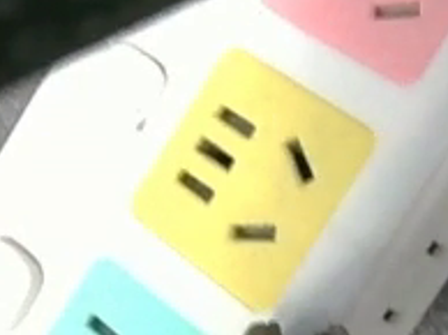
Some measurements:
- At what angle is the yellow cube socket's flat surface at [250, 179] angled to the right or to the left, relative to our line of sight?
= 28° left
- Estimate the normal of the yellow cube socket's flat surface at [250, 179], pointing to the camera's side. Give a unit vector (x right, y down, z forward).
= x=-0.48, y=-0.20, z=-0.86
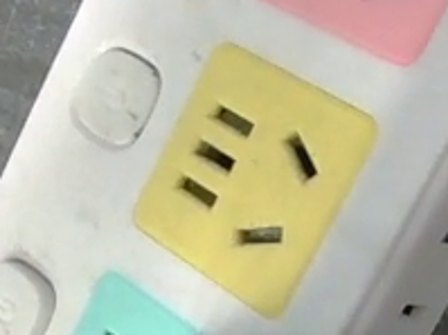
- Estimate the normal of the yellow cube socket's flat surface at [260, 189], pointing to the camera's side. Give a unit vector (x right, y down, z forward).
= x=-0.54, y=-0.14, z=-0.83
